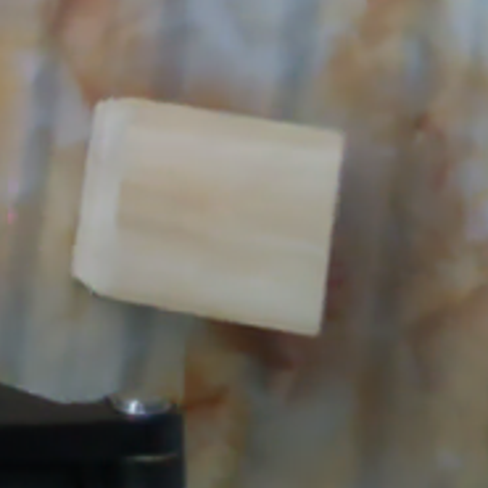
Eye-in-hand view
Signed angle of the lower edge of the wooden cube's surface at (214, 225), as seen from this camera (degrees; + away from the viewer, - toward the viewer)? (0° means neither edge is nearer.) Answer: 4
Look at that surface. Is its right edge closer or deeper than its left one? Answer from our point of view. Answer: deeper
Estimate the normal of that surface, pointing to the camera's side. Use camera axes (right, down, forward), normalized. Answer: (0.27, 0.09, -0.96)
